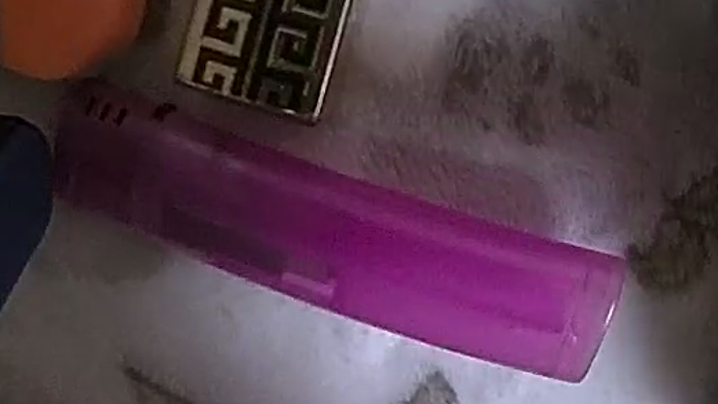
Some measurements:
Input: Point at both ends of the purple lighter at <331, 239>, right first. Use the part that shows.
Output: <612, 329> and <60, 122>
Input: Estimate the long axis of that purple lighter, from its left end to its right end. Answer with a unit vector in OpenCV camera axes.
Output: (0.94, 0.35, -0.06)
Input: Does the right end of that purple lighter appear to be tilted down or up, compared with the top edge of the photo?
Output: Down.
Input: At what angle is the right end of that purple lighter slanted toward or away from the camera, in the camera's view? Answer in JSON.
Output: {"direction": "toward", "degrees": 5}
